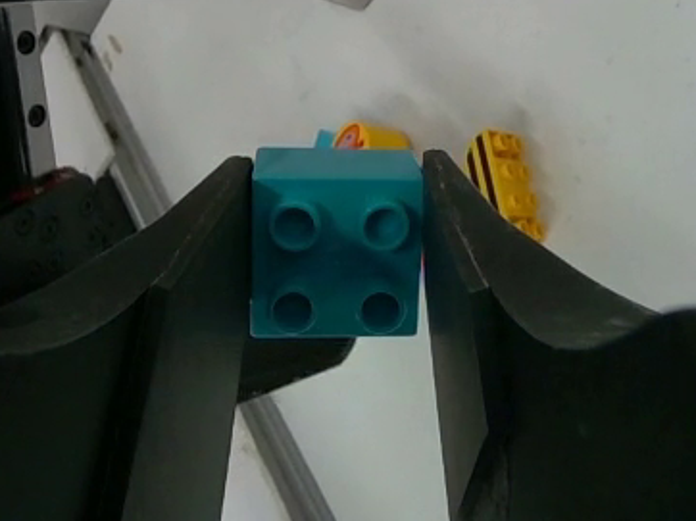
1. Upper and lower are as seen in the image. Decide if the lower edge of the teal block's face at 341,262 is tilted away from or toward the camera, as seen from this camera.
away
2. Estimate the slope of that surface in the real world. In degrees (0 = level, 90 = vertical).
45 degrees
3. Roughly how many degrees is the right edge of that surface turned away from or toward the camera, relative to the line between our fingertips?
1 degree away
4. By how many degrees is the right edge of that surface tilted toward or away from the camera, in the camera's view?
2 degrees toward
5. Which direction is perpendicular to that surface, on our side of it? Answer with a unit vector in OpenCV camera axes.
(-0.02, 0.35, -0.94)
